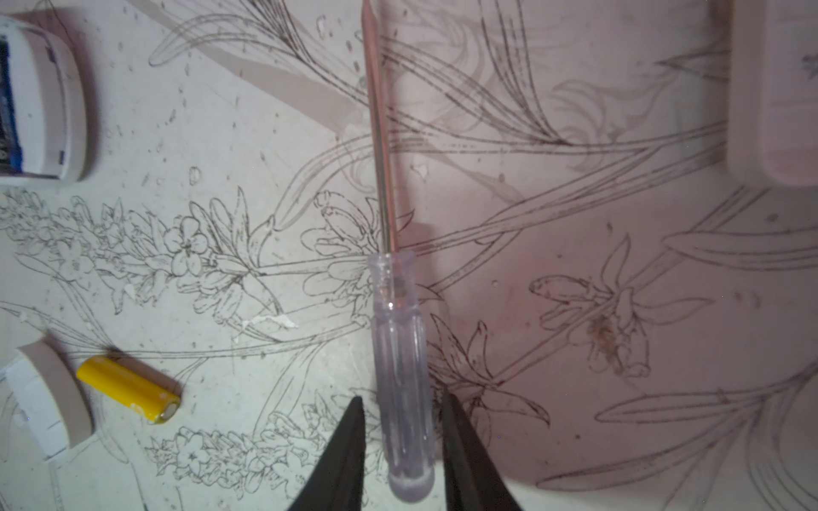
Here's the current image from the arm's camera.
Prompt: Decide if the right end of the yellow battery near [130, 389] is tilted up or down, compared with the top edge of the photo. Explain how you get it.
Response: Ends: right [173, 414]; left [84, 362]
Result: down

